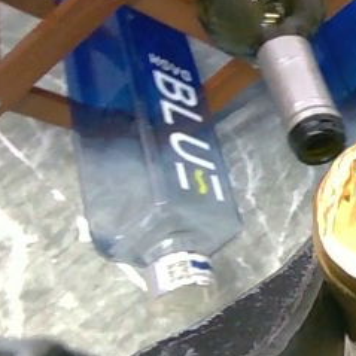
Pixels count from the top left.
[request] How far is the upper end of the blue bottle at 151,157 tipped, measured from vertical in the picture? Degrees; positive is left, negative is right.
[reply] 12
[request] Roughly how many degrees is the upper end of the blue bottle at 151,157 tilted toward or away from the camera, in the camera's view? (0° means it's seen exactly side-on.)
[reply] Away by 36 deg.
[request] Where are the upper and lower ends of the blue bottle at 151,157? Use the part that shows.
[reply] 118,8 and 183,301
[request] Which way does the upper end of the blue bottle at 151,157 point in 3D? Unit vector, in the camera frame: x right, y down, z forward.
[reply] [-0.19, -0.83, 0.53]
